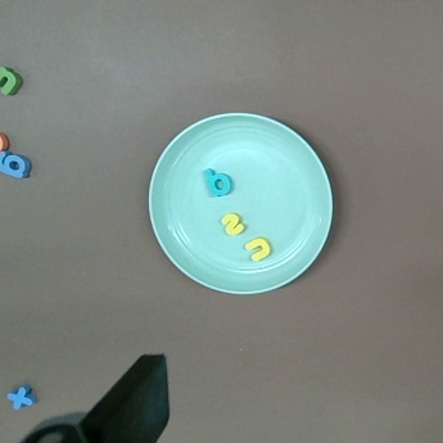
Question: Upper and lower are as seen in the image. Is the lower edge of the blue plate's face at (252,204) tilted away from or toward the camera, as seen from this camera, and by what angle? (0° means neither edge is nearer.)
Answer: away by 10 deg

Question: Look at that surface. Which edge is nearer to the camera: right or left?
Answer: right

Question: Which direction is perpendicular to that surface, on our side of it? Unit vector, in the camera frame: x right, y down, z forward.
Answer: [-0.24, 0.21, -0.95]

